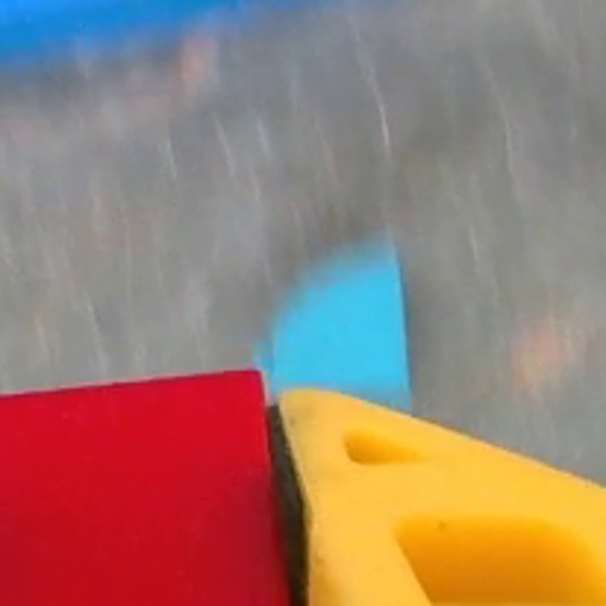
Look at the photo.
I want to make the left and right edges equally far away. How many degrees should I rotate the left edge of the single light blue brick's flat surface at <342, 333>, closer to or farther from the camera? turn it 4° closer to the camera
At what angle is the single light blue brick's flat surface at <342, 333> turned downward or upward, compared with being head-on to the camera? 3° upward
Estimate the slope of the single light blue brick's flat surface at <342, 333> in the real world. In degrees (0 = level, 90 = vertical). 2°
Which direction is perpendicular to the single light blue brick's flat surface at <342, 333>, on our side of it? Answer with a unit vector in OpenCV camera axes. (-0.11, -0.08, -0.99)
